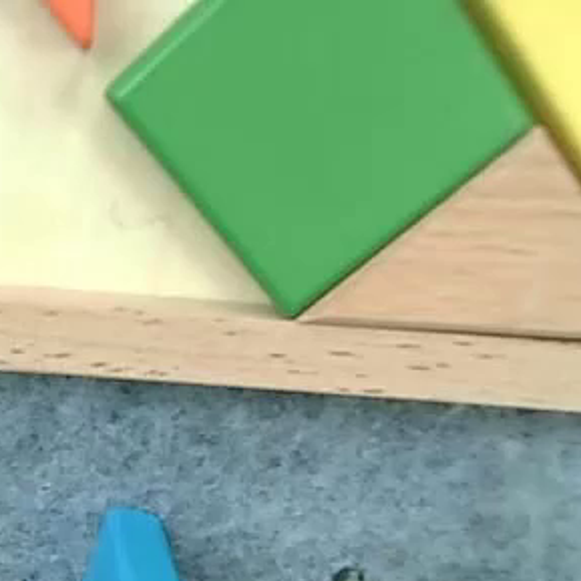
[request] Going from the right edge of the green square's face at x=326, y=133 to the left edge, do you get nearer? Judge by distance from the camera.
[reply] Yes.
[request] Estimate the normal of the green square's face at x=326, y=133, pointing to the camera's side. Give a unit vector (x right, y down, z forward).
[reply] [0.21, 0.24, -0.95]
